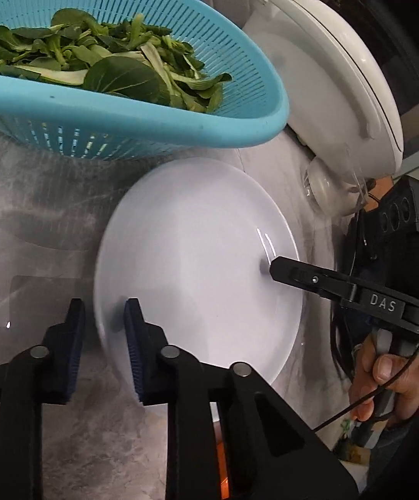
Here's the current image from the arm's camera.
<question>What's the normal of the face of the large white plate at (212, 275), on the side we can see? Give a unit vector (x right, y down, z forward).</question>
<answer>(0.63, -0.19, -0.75)</answer>
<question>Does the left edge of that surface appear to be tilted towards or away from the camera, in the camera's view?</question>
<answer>Towards</answer>
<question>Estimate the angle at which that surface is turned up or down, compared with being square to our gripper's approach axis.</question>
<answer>27° up</answer>
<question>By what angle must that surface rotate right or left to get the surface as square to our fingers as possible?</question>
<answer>Turn it 15° left</answer>
